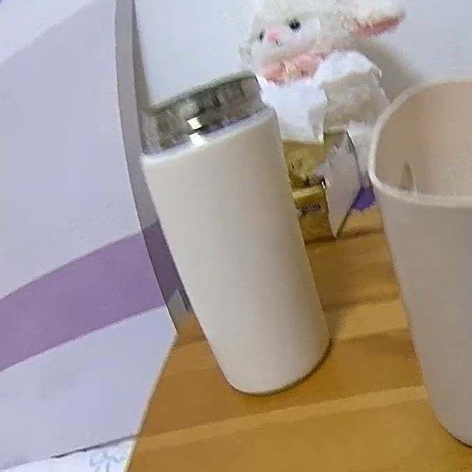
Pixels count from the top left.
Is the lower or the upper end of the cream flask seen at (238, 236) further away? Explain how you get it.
Ends: upper (210, 83); lower (283, 387)
Axis, lower to upper (right, down, forward): x=-0.28, y=-0.90, z=-0.35
Result: lower
